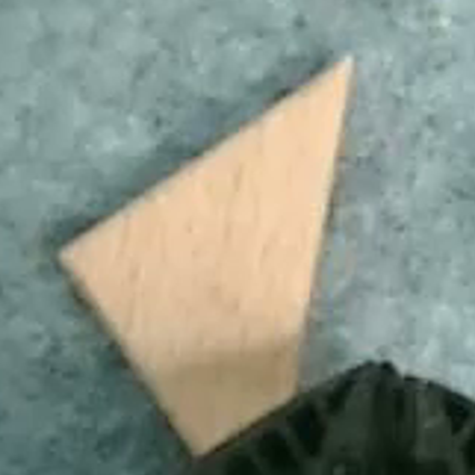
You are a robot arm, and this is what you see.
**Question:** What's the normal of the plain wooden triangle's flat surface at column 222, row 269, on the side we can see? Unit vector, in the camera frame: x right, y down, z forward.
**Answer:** (-0.10, -0.08, -0.99)

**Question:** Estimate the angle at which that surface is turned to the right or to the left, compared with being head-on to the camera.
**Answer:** 6° left

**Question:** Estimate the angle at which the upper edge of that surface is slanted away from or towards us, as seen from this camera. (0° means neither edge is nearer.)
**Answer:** 3° away

